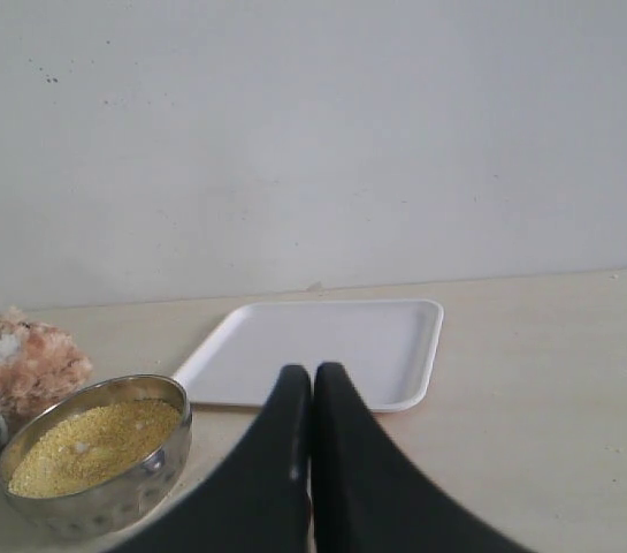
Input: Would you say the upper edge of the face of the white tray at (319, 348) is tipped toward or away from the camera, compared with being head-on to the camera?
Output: away
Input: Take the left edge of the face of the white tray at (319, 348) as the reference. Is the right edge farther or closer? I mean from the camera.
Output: closer
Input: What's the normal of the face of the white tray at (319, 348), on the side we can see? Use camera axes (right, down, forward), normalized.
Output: [-0.18, -0.91, -0.38]
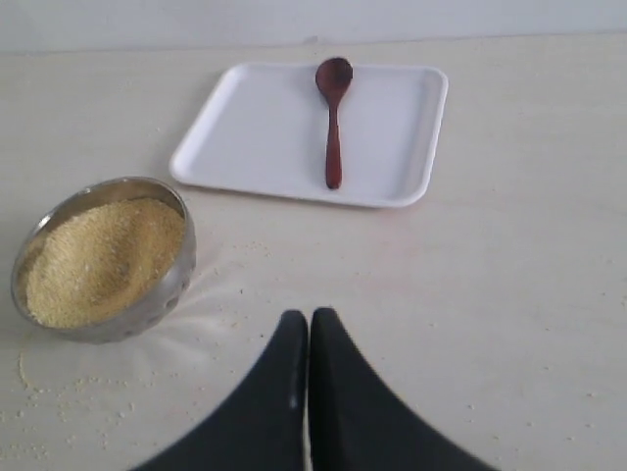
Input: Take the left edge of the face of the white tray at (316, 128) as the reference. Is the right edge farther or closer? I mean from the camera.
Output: closer
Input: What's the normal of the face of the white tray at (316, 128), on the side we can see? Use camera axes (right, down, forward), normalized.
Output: [-0.17, -0.59, -0.79]
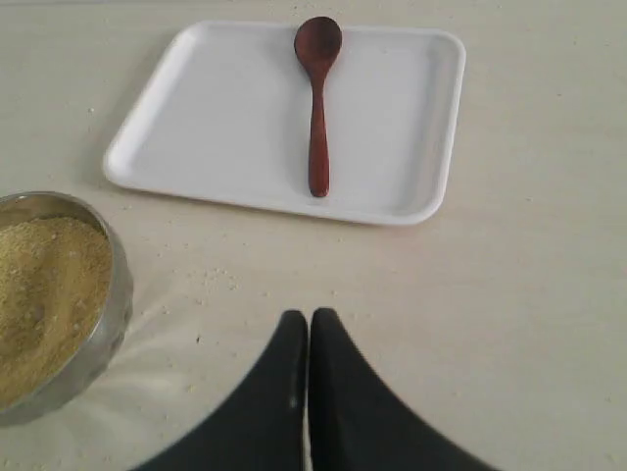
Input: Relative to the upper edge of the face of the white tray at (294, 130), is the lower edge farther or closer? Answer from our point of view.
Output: closer
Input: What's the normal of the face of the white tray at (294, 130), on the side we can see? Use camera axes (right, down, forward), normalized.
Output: [-0.14, -0.49, -0.86]
